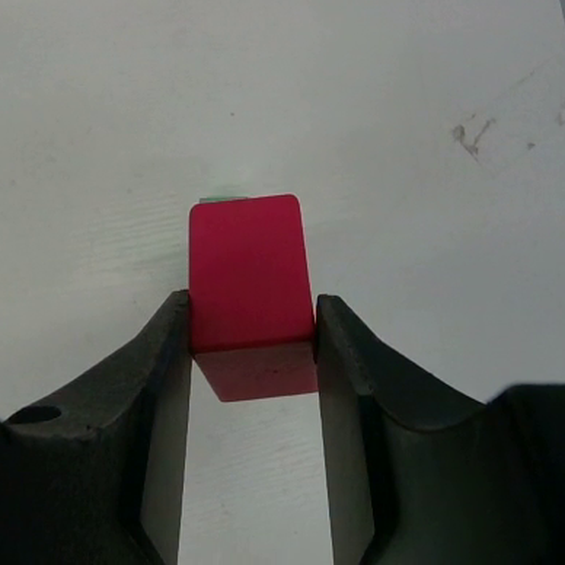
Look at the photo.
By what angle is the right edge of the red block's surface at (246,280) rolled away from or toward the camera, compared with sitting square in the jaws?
1° toward
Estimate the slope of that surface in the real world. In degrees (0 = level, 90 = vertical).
27°
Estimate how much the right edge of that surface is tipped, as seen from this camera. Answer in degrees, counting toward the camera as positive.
3
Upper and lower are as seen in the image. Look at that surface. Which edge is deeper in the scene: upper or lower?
upper
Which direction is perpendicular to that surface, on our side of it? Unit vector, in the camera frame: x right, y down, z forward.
[0.00, -0.42, -0.91]
